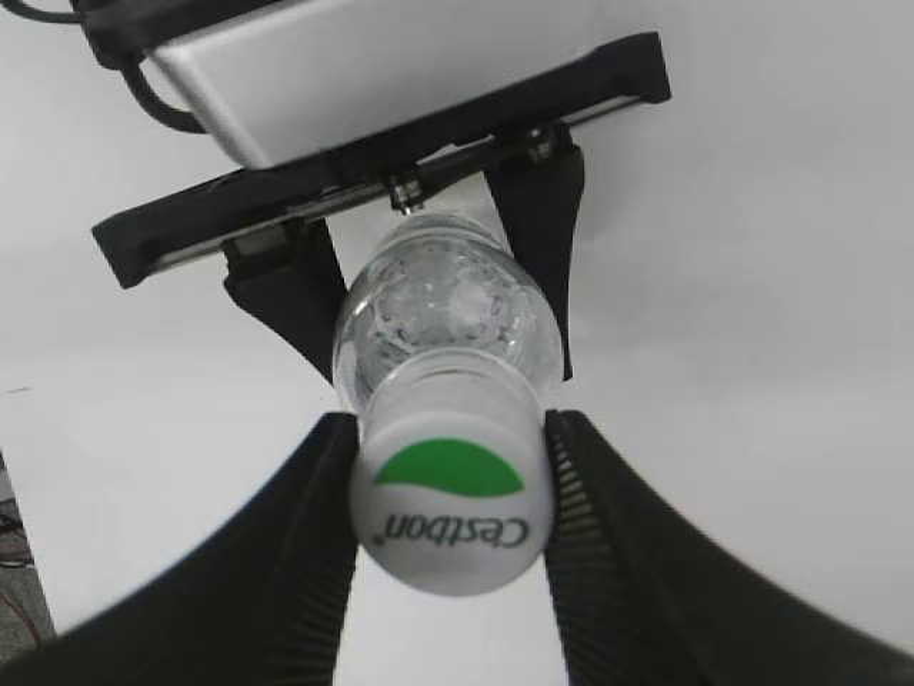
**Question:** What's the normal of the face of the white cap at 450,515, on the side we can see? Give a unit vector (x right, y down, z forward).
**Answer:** (-0.08, 0.30, -0.95)

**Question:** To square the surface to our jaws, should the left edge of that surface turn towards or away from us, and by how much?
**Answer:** Turn it 6° towards us.

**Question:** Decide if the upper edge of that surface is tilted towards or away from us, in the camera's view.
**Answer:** Towards us.

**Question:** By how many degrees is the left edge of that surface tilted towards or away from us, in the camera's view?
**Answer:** 6° away from us.

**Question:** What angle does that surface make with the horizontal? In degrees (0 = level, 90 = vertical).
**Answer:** 11°.

